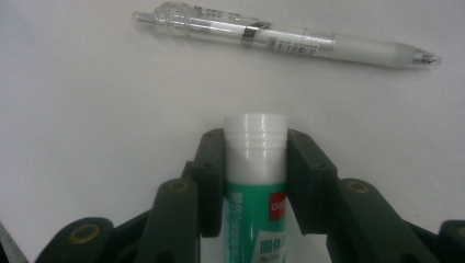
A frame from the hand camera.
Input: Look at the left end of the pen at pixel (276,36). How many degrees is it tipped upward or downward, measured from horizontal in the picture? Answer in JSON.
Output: {"direction": "up", "degrees": 9}
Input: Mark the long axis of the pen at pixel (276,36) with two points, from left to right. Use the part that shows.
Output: (133,14) and (439,63)
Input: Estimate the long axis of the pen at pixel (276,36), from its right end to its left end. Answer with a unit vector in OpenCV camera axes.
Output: [-0.99, -0.15, -0.01]
